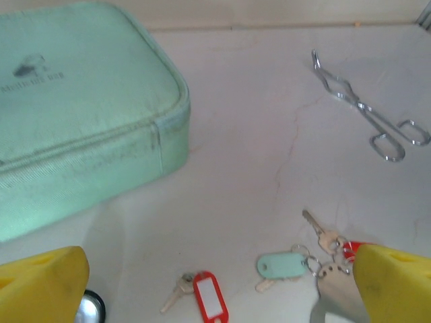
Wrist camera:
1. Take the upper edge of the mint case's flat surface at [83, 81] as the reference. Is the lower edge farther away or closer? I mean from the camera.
Closer
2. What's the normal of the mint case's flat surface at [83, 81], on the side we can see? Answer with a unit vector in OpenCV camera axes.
x=0.11, y=-0.58, z=-0.81
